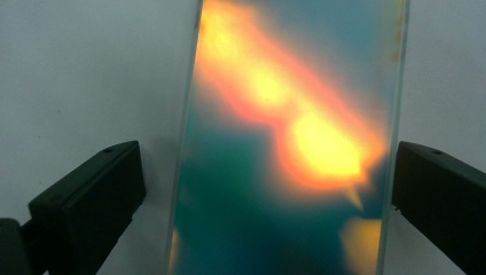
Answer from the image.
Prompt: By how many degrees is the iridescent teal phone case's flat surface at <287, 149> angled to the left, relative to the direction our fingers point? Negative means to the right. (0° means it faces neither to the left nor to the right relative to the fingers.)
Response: 1

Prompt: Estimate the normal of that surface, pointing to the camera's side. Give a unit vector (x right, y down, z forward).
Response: [-0.01, -0.03, -1.00]

